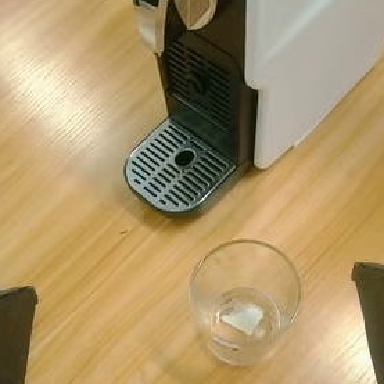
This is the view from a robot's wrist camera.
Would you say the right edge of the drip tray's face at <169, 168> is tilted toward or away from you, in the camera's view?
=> toward
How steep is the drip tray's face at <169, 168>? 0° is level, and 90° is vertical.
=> 1°
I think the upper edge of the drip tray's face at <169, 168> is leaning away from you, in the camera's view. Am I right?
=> yes
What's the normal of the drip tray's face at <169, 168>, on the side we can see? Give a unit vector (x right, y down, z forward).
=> x=-0.09, y=-0.55, z=-0.83
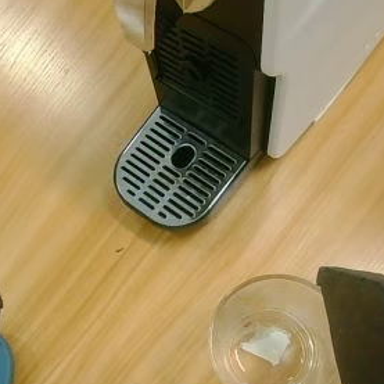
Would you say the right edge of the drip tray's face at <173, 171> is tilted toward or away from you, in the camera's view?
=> toward
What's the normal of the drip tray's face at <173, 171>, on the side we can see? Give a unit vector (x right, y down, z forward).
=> x=-0.11, y=-0.43, z=-0.90
